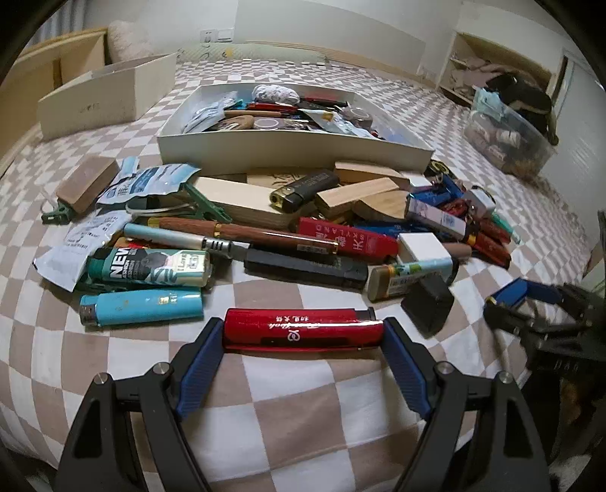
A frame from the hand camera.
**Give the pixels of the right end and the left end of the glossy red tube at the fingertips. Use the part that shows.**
(x=382, y=326) and (x=223, y=329)

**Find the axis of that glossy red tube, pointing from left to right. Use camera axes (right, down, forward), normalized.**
(1.00, -0.01, 0.03)

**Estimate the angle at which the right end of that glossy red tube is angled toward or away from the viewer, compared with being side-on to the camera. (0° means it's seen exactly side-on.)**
Away from the viewer by 2°

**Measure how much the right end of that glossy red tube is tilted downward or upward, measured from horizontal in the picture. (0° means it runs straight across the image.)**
Upward by 1°

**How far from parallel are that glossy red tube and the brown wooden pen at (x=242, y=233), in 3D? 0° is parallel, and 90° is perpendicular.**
11°

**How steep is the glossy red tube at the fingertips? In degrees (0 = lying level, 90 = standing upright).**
9°

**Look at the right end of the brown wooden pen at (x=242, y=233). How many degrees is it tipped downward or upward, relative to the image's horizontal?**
Downward by 9°

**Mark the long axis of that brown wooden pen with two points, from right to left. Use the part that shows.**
(x=337, y=250) and (x=148, y=219)

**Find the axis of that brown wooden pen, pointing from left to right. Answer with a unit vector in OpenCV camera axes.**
(0.99, 0.17, -0.01)

